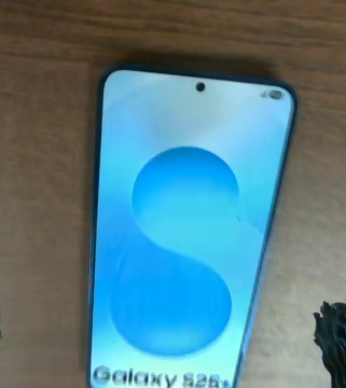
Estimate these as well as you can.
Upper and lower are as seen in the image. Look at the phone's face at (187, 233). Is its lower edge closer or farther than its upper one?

Farther.

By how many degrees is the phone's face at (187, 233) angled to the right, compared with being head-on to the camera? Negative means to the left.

5

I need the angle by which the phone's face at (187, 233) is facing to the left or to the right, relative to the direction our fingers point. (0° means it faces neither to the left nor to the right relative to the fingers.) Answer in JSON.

{"direction": "right", "degrees": 1}

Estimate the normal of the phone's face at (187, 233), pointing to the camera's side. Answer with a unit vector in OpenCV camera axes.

x=0.04, y=0.31, z=-0.95

